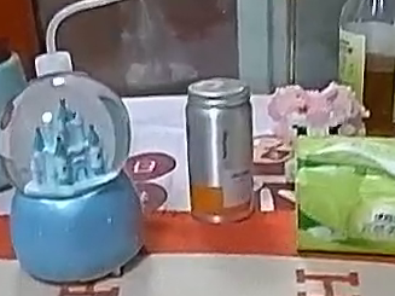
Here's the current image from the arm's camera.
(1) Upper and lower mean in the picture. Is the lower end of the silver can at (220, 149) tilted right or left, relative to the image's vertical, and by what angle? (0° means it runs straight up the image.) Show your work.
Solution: Ends: lower (224, 221); upper (216, 77)
Result: 3 deg right
